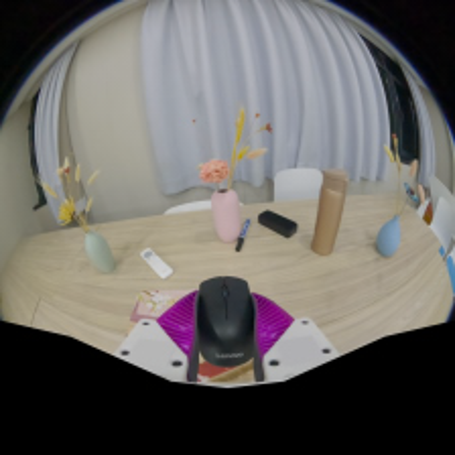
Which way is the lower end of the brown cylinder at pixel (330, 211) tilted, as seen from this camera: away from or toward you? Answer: Away from me
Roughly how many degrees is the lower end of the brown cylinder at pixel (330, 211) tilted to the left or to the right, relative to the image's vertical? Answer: To the left by 10 degrees
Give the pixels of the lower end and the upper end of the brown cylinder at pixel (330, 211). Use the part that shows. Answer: (320, 254) and (335, 168)
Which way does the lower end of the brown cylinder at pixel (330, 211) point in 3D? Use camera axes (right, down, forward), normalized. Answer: (0.12, 0.84, 0.54)
